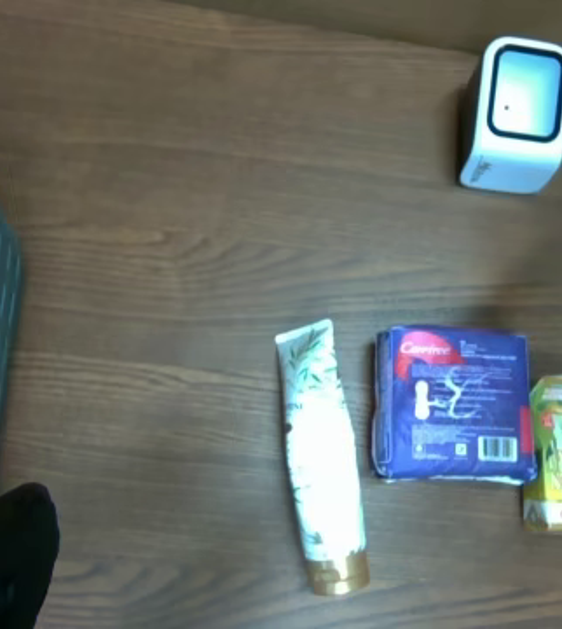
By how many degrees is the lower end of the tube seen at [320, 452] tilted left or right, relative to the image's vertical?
9 degrees right

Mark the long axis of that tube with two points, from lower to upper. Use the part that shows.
[342, 594] and [301, 323]

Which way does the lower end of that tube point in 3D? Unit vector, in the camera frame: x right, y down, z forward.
[0.14, 0.97, -0.19]

